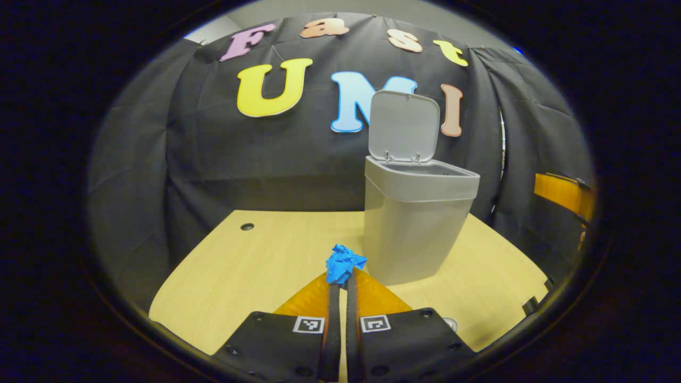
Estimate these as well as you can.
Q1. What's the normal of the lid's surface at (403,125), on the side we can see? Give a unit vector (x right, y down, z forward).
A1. x=0.05, y=0.40, z=-0.92

